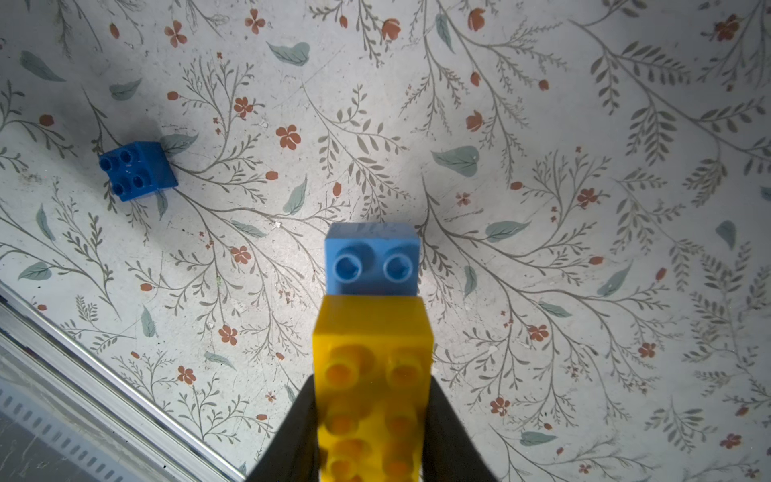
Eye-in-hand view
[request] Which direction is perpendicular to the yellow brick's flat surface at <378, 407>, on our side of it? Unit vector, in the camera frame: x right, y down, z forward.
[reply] x=0.03, y=0.15, z=-0.99
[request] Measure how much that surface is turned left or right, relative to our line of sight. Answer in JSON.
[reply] {"direction": "none", "degrees": 0}
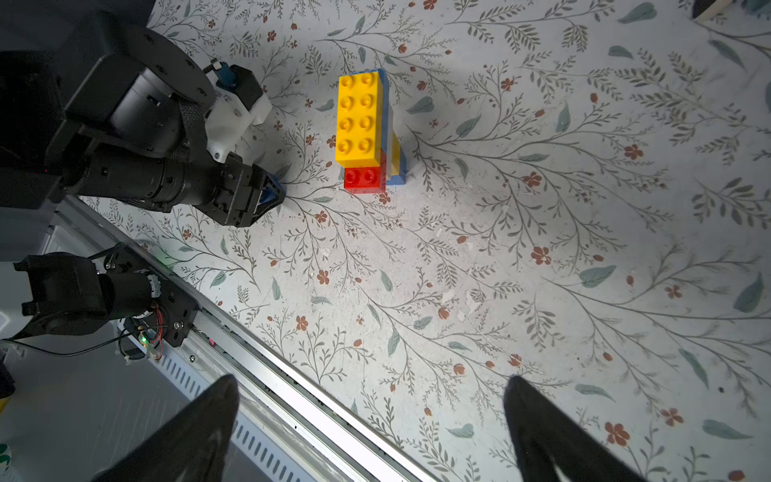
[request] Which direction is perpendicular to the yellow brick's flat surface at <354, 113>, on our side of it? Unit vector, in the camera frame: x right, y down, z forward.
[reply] x=-0.19, y=-0.07, z=-0.98
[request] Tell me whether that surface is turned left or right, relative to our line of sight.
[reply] left
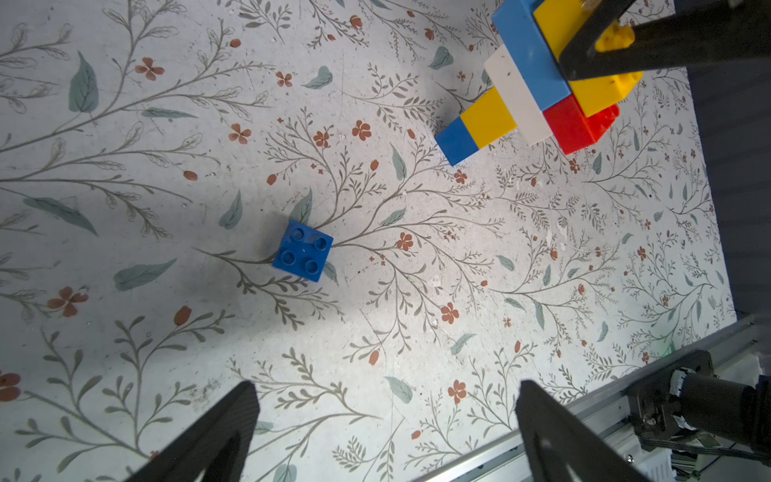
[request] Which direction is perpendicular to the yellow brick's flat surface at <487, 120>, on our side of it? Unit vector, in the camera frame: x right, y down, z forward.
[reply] x=-0.72, y=0.56, z=-0.41
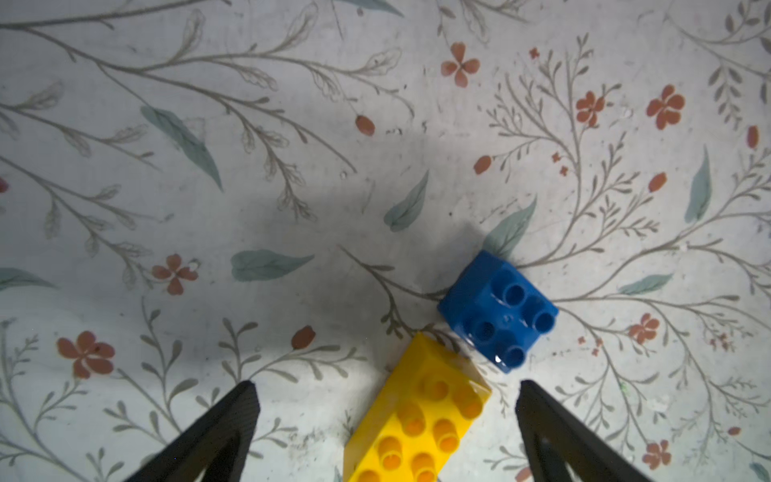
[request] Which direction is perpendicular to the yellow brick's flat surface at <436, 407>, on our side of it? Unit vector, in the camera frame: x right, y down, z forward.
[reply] x=0.11, y=0.15, z=-0.98
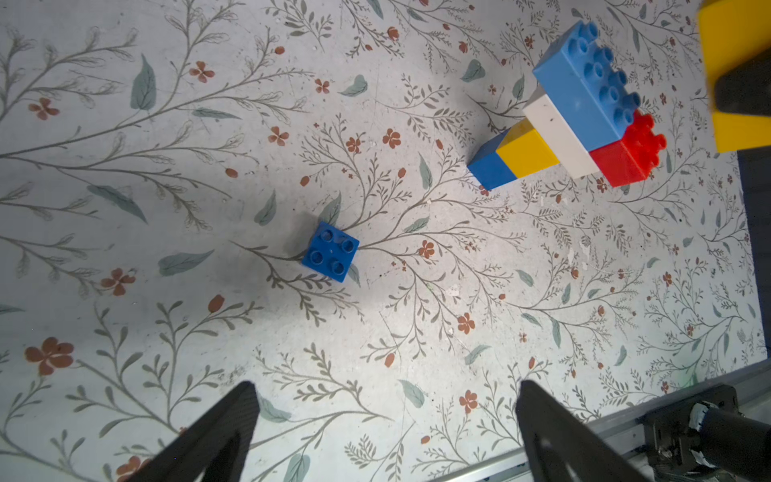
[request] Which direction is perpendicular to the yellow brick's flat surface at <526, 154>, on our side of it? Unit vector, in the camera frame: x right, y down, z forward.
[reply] x=-0.59, y=0.76, z=-0.27
